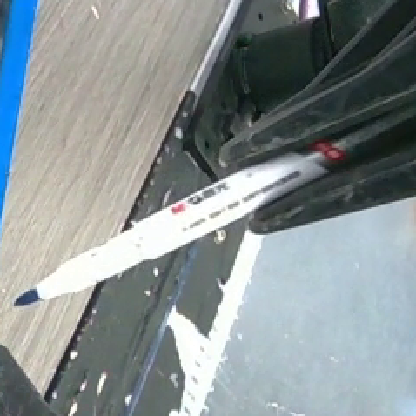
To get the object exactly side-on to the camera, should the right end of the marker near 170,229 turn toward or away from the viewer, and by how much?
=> turn it toward the viewer by 5 deg
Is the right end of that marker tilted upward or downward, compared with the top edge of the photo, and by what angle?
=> upward by 26 deg
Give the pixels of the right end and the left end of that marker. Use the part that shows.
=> 343,147 and 15,303
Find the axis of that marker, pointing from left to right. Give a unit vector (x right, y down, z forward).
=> [0.89, -0.44, 0.13]
